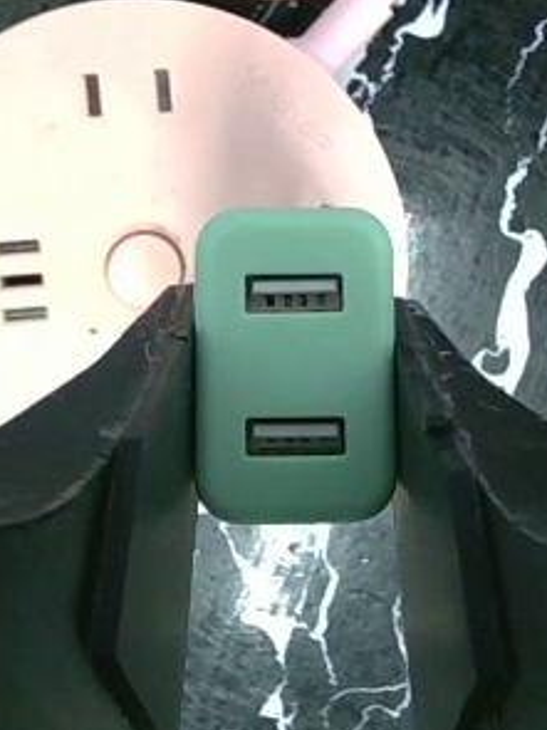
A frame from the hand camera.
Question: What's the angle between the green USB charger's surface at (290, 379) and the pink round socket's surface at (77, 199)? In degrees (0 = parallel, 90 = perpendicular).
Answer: 16°

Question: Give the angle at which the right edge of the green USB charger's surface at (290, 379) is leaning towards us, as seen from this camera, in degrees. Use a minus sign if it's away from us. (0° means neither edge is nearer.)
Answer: 4

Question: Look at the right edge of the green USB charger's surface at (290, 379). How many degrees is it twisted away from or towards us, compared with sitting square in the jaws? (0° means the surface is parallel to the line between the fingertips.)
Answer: towards us by 3°

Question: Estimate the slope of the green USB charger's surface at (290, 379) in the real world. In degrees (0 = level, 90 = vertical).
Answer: 18°

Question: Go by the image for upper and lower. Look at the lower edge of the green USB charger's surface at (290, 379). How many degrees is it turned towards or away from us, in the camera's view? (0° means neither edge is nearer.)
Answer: away from us by 4°

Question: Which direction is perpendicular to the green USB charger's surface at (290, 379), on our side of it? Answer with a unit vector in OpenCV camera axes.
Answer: (-0.08, 0.05, -1.00)

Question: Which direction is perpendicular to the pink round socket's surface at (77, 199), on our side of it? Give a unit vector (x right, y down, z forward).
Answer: (0.07, 0.29, -0.96)

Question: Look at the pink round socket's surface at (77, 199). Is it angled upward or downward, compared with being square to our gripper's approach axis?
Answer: upward

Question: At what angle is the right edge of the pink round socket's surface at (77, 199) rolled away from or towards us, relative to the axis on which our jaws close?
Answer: away from us by 6°

